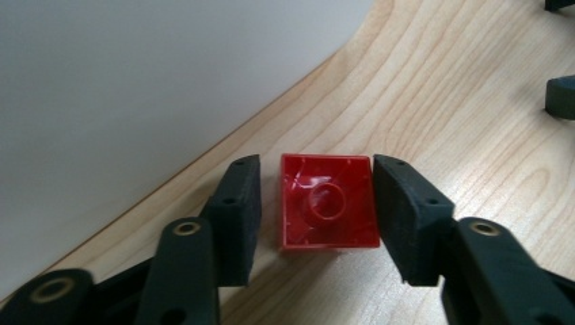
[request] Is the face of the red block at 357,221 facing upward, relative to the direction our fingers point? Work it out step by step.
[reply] Normal (right, down, forward): x=0.16, y=-0.35, z=-0.92
Fingers: x=0.00, y=-0.30, z=0.95
Result: yes
